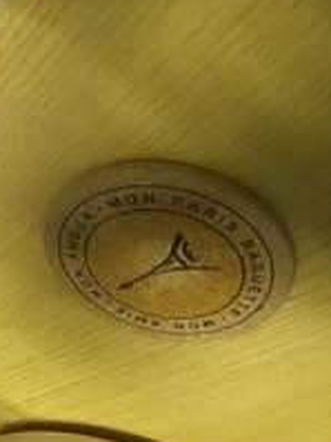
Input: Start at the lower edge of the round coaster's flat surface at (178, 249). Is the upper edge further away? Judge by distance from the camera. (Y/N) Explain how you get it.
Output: Normal (right, down, forward): x=-0.26, y=0.71, z=-0.66
Result: N
